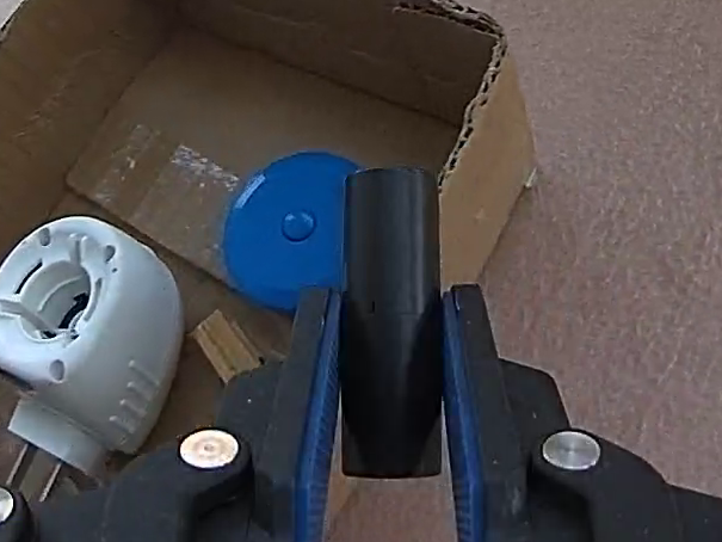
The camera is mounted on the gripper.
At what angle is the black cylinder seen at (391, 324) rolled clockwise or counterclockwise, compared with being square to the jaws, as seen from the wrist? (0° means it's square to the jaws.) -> 0°
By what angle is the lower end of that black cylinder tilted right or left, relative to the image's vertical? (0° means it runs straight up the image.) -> 0°
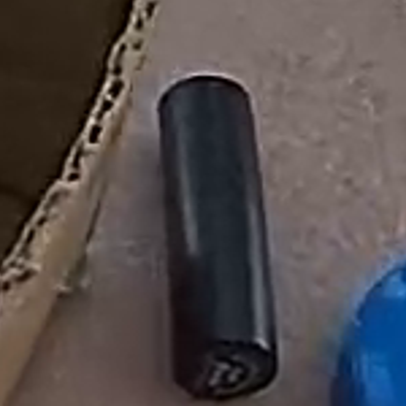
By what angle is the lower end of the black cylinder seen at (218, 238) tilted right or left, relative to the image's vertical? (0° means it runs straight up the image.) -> Right by 5°
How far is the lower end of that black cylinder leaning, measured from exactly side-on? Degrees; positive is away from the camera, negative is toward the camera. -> -36
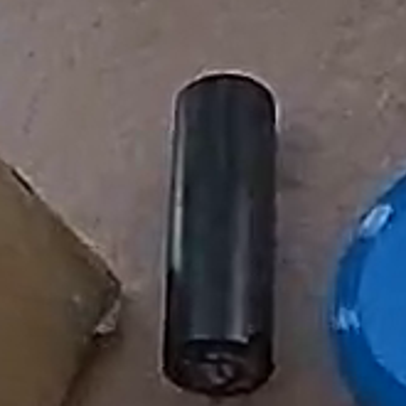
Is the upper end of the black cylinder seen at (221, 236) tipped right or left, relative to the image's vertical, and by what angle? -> Right by 3°
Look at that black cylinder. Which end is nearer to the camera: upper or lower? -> Lower
